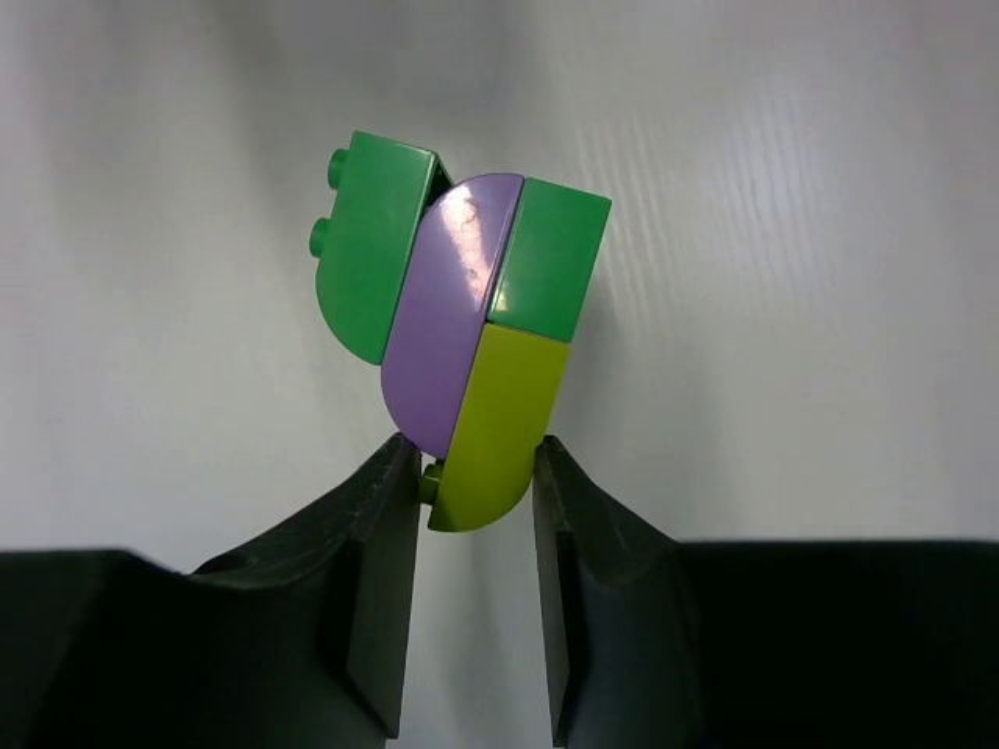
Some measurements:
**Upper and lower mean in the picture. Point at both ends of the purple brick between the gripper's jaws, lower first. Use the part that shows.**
<405, 449> and <481, 163>

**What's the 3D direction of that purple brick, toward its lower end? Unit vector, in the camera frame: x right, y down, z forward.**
[-0.26, 0.96, 0.09]

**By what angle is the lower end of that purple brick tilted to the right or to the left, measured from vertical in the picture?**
To the left by 15°

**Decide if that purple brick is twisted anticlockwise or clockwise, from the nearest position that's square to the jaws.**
Clockwise

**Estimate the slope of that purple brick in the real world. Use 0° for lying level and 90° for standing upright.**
3°

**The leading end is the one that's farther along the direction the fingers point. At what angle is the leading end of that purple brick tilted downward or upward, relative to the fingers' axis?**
Upward by 45°

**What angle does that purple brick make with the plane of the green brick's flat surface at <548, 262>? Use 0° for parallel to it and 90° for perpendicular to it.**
1°

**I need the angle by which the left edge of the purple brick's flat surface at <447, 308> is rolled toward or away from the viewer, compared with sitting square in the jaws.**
Away from the viewer by 3°

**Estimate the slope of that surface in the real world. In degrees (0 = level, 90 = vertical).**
3°

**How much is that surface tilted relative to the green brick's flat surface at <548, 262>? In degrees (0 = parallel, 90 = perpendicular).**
3°

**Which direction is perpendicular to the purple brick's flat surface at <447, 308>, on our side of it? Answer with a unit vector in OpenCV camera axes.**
[-0.06, 0.07, -1.00]

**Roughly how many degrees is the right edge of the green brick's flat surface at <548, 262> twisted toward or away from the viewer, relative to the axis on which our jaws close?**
0°

